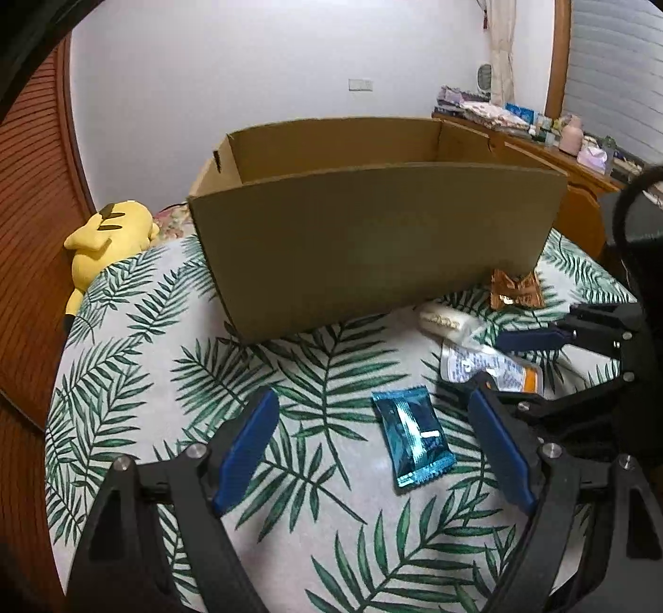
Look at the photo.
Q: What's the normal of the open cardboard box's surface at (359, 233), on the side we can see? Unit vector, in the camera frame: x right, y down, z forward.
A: [0.28, 0.69, -0.67]
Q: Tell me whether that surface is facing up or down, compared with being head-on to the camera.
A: Down.
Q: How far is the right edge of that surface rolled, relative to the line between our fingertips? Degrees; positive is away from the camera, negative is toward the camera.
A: 22
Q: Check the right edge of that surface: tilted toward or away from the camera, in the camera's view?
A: Away.
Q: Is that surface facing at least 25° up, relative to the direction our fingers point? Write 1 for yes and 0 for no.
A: 0
